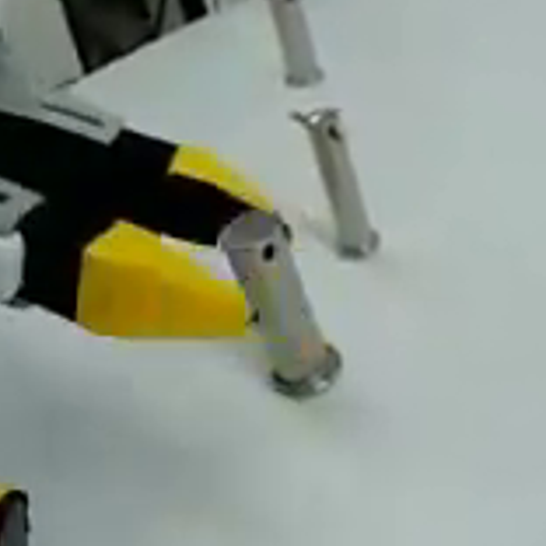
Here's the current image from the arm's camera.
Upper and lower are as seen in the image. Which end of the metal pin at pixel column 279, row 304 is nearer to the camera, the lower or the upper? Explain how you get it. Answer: Ends: upper column 246, row 213; lower column 314, row 395
Axis, lower to upper (right, down, forward): [-0.28, -0.77, -0.57]
Result: Upper.
